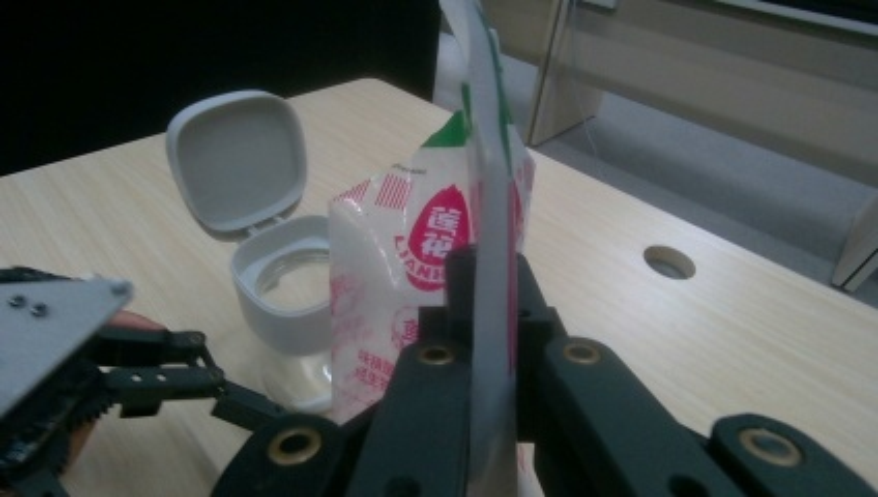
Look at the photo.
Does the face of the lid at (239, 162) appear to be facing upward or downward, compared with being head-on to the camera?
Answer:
down
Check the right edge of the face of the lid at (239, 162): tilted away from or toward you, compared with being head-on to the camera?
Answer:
away
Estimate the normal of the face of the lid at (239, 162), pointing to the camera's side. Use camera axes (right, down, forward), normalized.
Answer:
[0.77, 0.44, -0.46]
